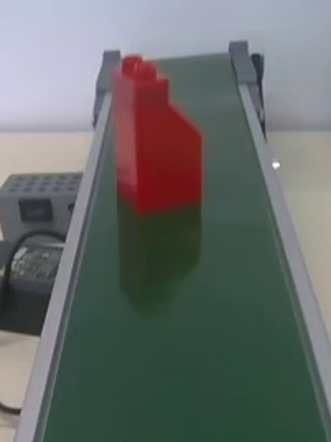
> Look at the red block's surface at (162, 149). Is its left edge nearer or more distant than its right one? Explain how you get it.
Normal (right, down, forward): [0.31, 0.39, -0.87]
Result: nearer
